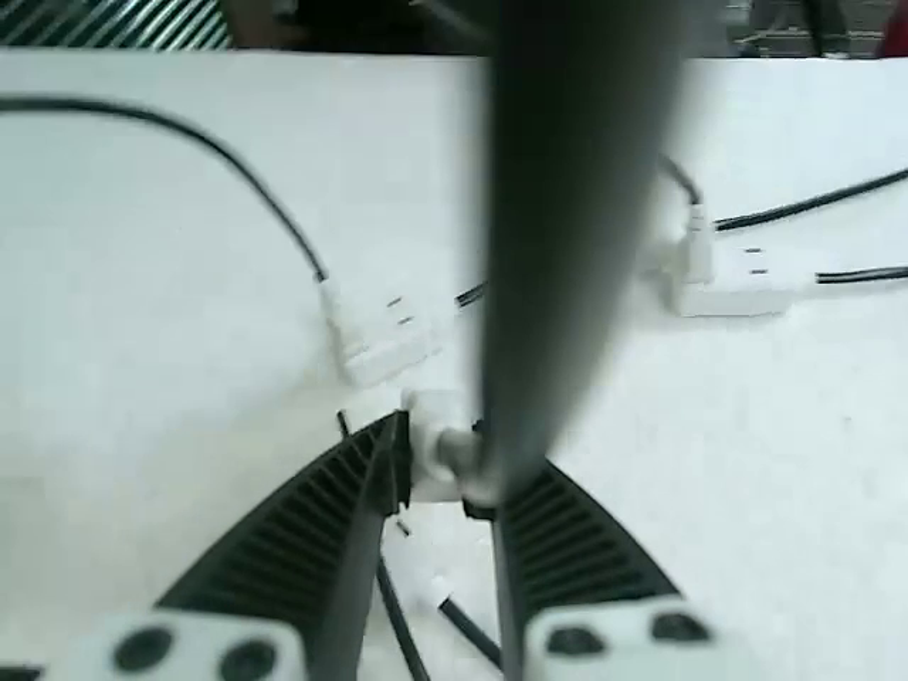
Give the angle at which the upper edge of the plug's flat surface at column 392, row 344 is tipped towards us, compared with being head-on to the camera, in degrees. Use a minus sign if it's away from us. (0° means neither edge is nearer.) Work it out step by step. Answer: Normal (right, down, forward): [-0.08, -0.53, -0.84]
Result: -32
